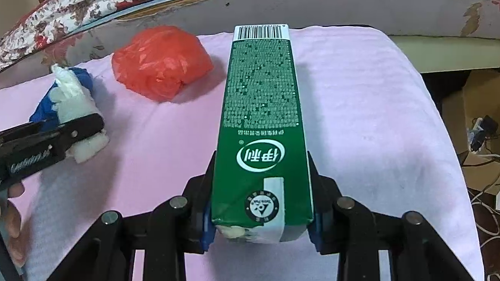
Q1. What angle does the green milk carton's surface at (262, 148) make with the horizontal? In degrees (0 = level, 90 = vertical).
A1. 7°

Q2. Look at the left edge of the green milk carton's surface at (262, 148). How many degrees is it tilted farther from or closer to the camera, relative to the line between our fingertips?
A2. 2° farther

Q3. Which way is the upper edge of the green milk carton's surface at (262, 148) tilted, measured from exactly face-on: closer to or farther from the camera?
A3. farther

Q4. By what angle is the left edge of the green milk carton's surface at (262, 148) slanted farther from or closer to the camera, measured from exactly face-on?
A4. 2° farther

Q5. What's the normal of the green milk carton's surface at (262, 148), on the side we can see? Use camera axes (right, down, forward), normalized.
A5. x=-0.07, y=-0.54, z=-0.84

